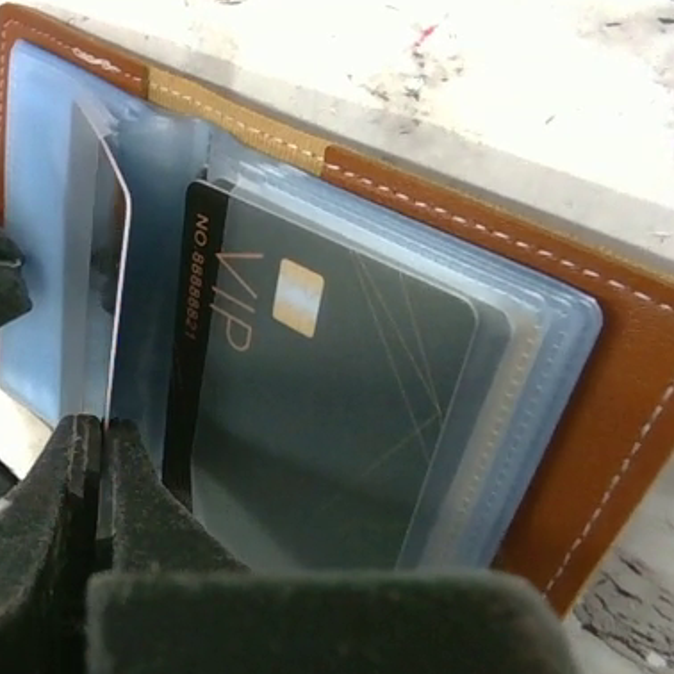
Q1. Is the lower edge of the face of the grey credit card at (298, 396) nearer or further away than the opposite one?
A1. Further away

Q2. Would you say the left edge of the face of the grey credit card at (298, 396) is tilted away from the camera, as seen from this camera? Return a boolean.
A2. True

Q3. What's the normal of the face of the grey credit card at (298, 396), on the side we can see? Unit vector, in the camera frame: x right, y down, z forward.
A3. (-0.56, 0.27, -0.79)

